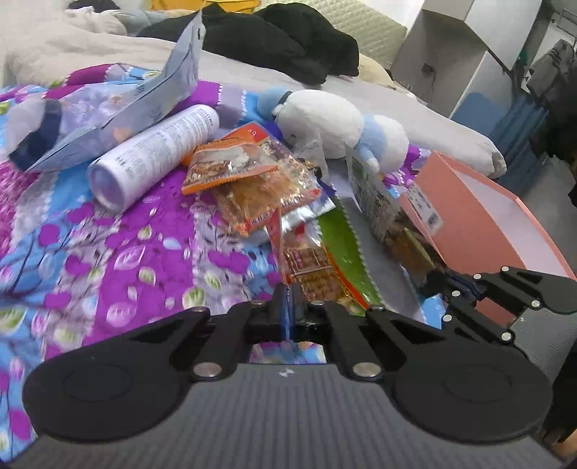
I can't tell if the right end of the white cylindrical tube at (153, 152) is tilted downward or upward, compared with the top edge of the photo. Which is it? Up.
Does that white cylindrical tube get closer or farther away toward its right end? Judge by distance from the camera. Farther away.
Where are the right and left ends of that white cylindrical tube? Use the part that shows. (215, 110) and (96, 199)
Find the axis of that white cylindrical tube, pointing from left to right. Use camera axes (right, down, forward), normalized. (0.25, -0.65, 0.71)
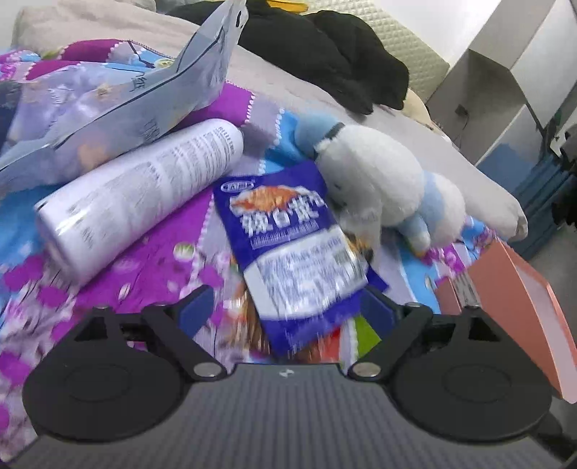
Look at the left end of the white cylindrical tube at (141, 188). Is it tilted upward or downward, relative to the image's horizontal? Down.
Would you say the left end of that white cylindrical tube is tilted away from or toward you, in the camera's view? Toward.
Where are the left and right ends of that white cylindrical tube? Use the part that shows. (51, 258) and (240, 130)
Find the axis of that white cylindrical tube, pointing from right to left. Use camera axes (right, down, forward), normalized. (-0.34, 0.56, -0.76)
